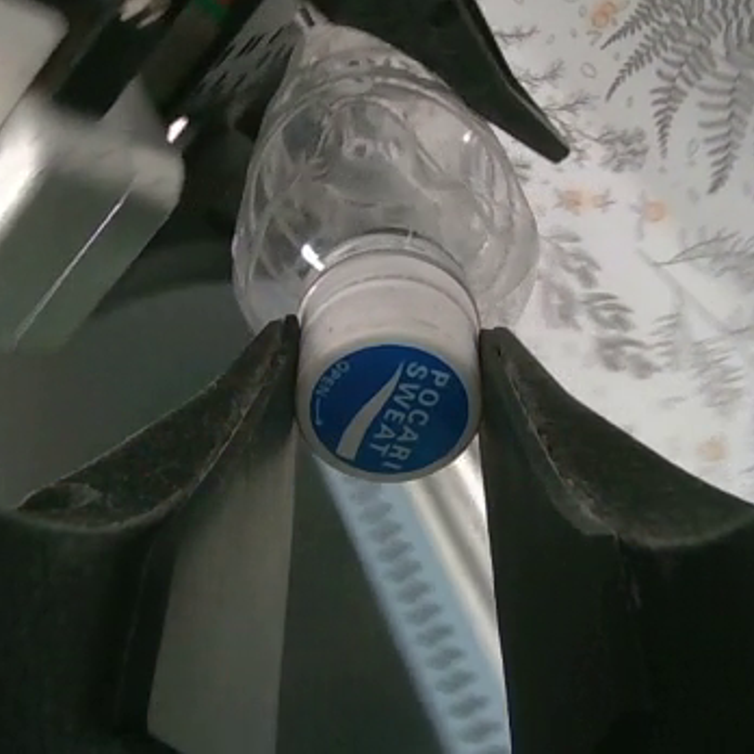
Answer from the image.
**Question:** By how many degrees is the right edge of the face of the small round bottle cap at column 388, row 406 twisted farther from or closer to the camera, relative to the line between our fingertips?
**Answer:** 0 degrees.

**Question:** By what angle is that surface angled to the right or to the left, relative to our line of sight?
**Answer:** 1 degree left.

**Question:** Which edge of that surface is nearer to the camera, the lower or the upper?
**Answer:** Upper.

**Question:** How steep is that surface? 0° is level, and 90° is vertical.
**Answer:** 52 degrees.

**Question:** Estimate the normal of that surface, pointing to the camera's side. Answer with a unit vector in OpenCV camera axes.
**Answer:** (-0.03, 0.56, -0.83)

